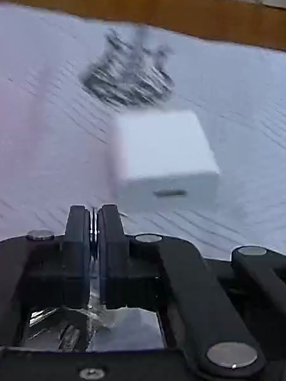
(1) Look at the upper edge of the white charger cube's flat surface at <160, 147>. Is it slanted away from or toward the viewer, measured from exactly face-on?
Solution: Away from the viewer
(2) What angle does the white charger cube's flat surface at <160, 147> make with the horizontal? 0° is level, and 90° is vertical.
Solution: 6 deg
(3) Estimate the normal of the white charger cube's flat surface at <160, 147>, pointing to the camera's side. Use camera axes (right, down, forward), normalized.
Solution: [-0.03, -0.70, -0.71]
